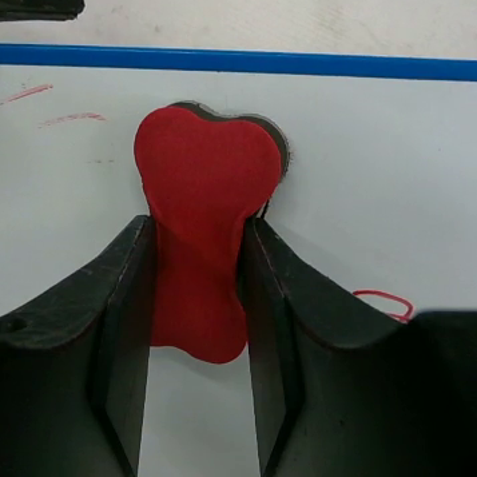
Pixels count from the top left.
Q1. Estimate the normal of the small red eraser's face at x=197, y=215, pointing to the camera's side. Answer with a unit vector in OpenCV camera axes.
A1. (-0.11, 0.35, -0.93)

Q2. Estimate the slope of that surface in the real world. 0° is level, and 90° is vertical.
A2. 34°

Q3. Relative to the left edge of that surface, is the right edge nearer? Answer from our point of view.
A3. yes

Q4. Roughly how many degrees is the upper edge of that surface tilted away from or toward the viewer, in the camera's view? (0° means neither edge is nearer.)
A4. toward by 18°

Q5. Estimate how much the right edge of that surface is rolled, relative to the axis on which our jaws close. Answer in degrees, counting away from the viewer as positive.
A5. -11

